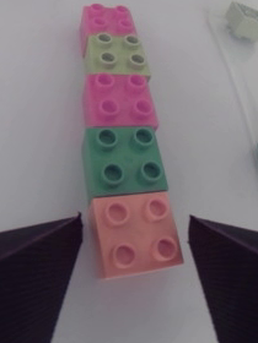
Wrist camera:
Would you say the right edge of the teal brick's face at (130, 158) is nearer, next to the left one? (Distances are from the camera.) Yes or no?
No.
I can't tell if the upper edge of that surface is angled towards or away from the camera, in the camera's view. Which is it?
Away from the camera.
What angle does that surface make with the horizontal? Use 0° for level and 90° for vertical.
4 degrees.
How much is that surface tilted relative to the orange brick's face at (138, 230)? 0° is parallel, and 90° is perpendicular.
0 degrees.
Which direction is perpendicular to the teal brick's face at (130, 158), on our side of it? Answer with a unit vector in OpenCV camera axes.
x=0.17, y=-0.39, z=-0.90
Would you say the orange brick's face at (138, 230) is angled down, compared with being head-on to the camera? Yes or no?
No.
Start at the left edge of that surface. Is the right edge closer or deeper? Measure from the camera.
Deeper.
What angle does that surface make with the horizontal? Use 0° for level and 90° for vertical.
4 degrees.
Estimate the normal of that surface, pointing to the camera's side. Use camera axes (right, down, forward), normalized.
x=0.18, y=-0.39, z=-0.90
